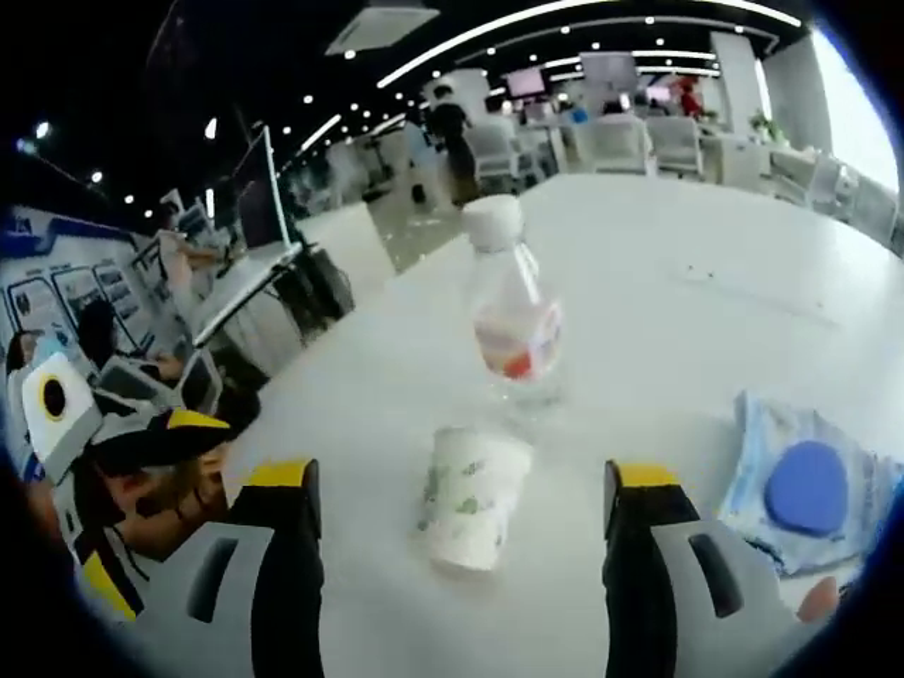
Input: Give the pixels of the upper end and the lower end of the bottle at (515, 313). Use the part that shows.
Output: (489, 197) and (535, 431)
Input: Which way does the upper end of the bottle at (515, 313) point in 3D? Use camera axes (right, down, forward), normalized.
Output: (-0.27, -0.84, -0.48)
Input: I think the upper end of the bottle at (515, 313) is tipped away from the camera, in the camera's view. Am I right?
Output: no
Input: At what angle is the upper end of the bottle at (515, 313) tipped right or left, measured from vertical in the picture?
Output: 11 deg left
